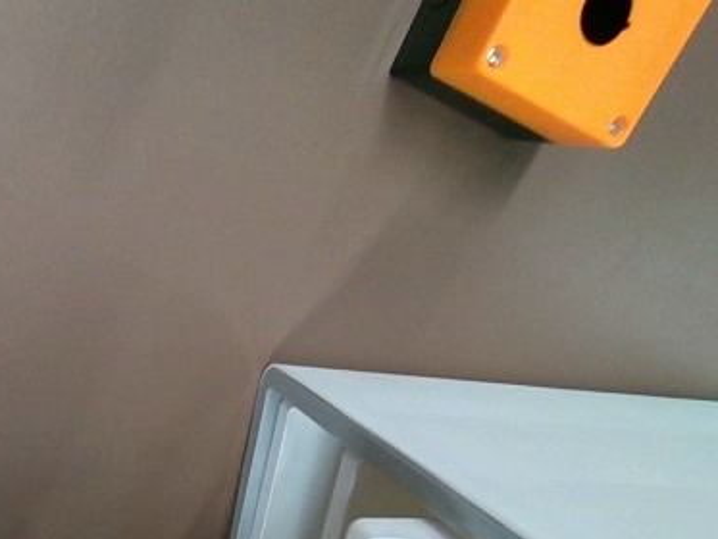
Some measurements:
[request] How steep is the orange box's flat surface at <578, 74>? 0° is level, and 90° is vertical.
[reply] 1°
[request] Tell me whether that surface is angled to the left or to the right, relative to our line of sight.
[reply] right
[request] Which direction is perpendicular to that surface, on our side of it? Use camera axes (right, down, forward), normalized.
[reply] (0.47, 0.19, -0.86)
